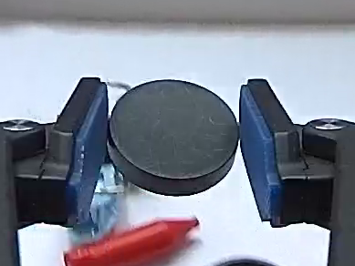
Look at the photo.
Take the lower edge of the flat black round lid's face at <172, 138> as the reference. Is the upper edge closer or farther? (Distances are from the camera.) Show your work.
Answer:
Normal (right, down, forward): [0.04, -0.63, -0.77]
Result: farther
